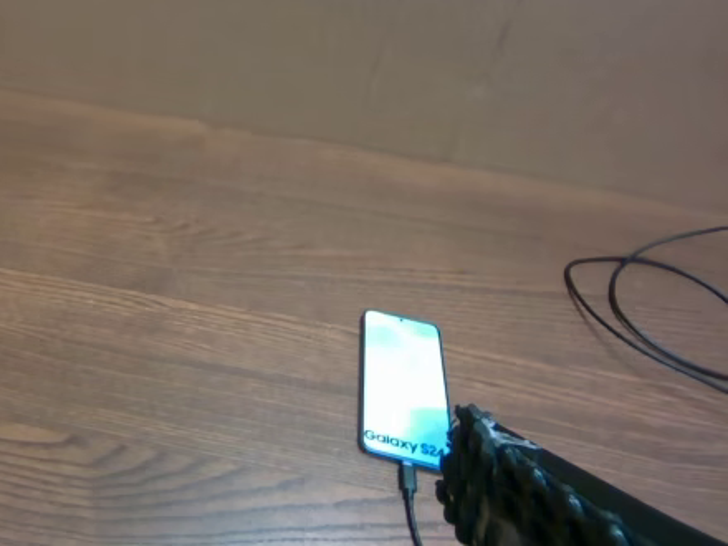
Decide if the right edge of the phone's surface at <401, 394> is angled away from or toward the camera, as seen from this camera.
Away.
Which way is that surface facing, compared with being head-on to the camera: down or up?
Up.
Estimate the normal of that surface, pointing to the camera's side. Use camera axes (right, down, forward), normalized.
x=0.28, y=-0.72, z=-0.63
